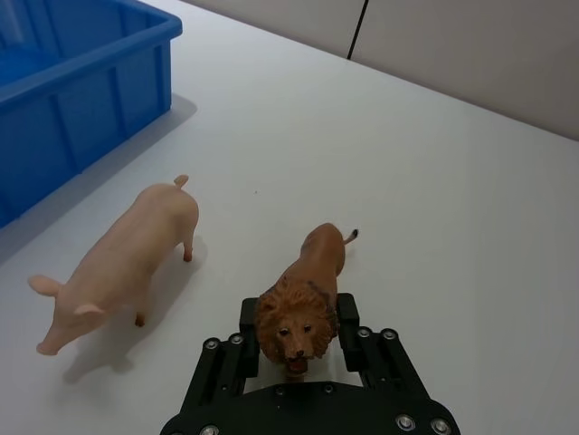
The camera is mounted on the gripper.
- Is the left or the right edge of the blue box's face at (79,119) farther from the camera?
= Right
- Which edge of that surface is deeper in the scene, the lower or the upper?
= Lower
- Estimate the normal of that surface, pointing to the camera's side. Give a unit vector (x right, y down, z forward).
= [0.90, 0.44, -0.05]
